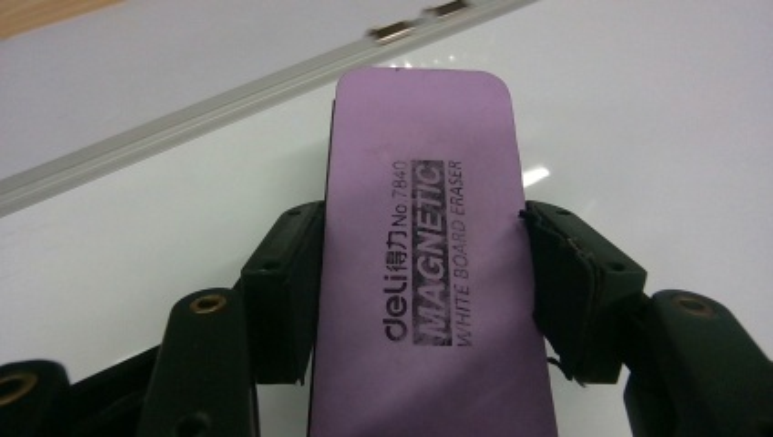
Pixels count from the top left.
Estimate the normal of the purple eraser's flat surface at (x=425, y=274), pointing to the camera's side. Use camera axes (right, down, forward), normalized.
(0.06, -0.38, -0.92)
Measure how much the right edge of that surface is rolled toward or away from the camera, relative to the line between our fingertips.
Away from the camera by 3°.
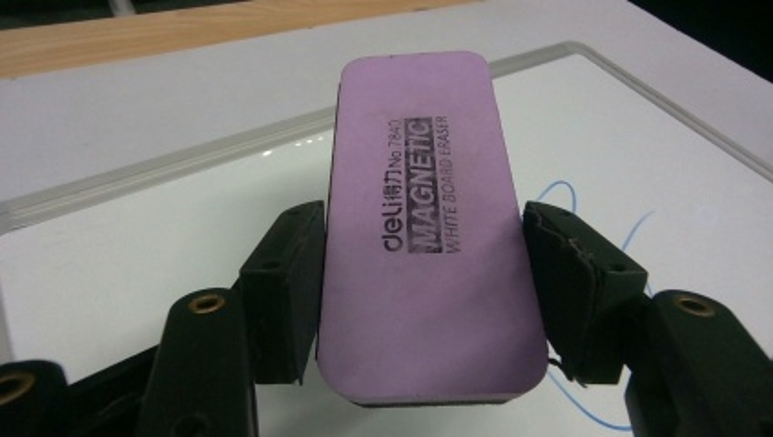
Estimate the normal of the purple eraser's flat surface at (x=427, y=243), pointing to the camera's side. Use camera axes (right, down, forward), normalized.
(-0.02, -0.47, -0.88)
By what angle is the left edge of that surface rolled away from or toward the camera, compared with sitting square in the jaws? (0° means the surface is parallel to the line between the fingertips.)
Away from the camera by 1°.
